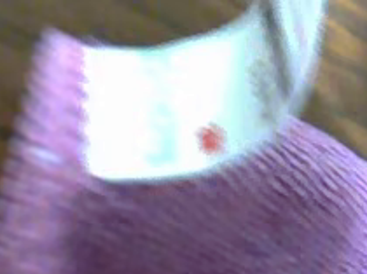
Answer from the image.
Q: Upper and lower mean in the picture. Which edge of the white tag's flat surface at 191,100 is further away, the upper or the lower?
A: Upper.
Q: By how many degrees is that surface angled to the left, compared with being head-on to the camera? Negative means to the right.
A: -28
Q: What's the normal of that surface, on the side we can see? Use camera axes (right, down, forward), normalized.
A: x=0.46, y=-0.11, z=-0.88
